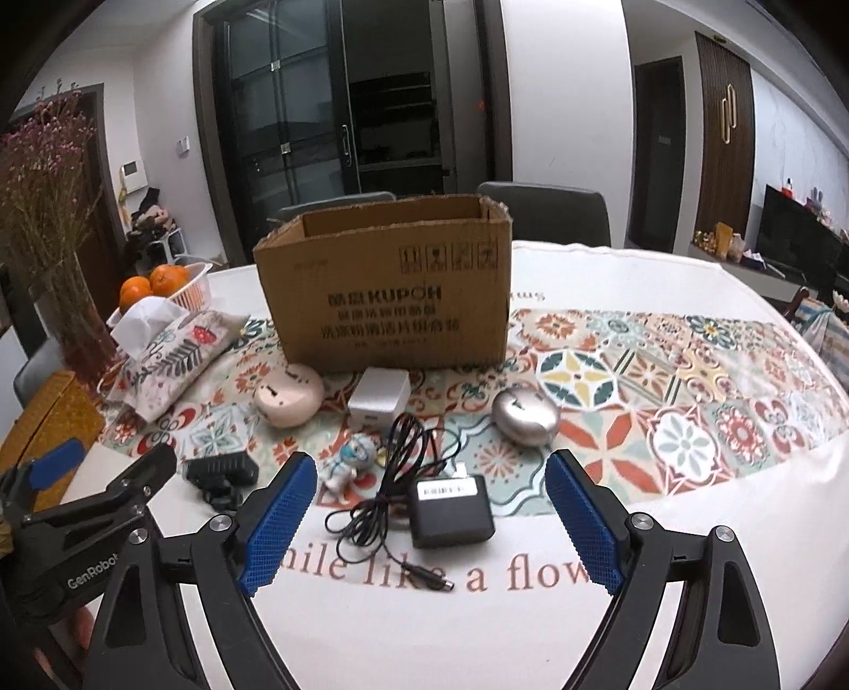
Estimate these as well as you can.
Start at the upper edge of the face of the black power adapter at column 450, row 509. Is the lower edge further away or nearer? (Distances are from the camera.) nearer
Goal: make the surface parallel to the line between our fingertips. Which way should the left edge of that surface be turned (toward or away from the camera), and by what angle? turn it away from the camera by 3°
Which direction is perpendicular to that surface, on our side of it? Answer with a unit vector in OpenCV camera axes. x=0.04, y=-0.74, z=-0.67
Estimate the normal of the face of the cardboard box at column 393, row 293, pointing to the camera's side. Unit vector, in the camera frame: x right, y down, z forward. x=-0.02, y=0.59, z=-0.81
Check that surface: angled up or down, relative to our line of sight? down
